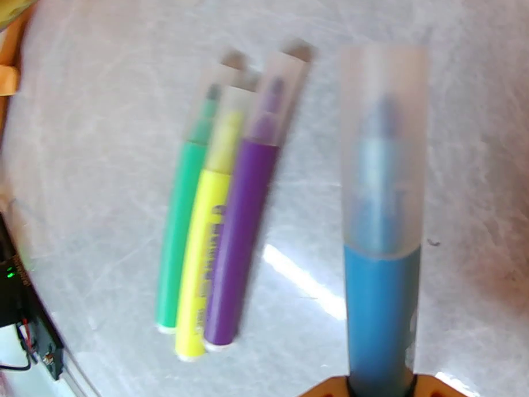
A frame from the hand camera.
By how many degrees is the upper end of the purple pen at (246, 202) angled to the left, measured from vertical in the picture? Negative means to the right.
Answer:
-14
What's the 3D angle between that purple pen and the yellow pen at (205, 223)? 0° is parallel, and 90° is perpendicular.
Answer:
1°
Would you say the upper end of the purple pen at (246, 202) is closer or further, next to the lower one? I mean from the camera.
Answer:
Closer
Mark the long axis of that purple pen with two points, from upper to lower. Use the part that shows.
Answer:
(289, 55) and (216, 352)
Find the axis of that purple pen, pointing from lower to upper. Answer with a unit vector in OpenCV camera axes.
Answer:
[0.25, -0.95, -0.17]
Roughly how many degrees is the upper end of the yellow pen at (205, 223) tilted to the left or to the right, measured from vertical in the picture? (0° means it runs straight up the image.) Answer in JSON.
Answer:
{"direction": "right", "degrees": 11}
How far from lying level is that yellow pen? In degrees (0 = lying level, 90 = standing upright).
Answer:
2°
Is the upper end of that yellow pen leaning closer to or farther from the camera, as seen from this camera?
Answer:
Closer
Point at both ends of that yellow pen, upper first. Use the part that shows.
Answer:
(239, 86) and (186, 361)
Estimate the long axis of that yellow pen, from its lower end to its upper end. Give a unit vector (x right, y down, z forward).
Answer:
[0.24, -0.95, -0.18]
